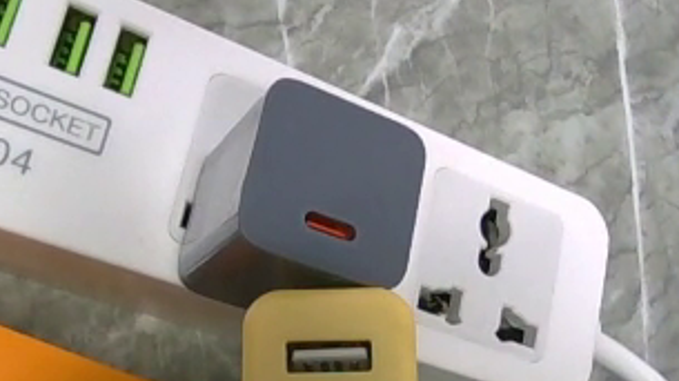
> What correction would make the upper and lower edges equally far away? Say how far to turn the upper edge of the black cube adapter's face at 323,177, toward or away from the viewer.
Turn it 18 deg toward the viewer
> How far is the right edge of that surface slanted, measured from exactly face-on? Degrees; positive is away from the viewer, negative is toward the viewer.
25
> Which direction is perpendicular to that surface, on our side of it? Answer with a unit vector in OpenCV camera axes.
[0.42, -0.27, -0.87]
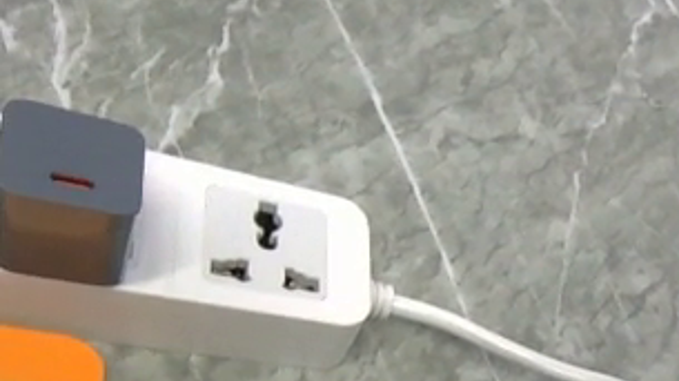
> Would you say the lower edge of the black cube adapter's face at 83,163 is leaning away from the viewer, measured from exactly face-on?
No
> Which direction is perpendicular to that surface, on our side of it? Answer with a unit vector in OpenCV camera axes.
[0.32, -0.57, -0.76]
